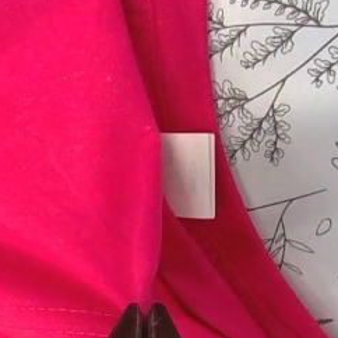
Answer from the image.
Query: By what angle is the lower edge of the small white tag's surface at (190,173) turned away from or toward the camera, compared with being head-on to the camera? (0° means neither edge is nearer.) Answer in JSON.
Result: {"direction": "away", "degrees": 12}
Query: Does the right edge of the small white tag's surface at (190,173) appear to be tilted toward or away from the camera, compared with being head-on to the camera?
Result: toward
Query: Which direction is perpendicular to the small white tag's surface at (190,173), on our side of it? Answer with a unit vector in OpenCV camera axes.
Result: x=-0.23, y=0.20, z=-0.95
